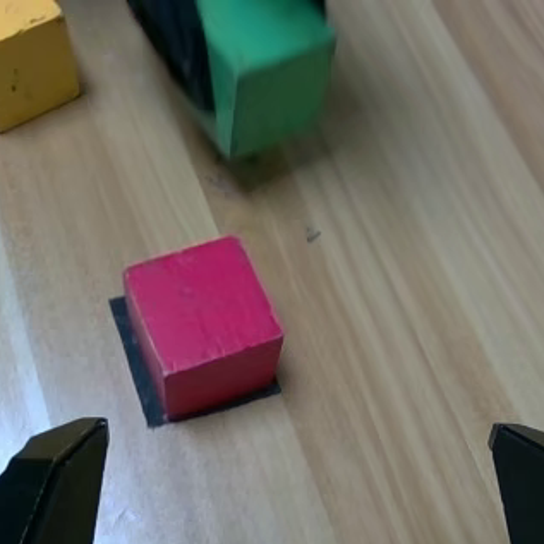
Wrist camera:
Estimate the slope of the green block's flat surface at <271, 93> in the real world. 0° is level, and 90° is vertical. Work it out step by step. Normal (right, down, forward): x=0.50, y=0.75, z=-0.43
Up: x=0.11, y=-0.55, z=-0.83
Result: 90°
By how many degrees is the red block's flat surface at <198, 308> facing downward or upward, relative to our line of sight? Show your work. Normal (right, down, forward): x=0.10, y=-0.54, z=-0.84
Result: 30° up
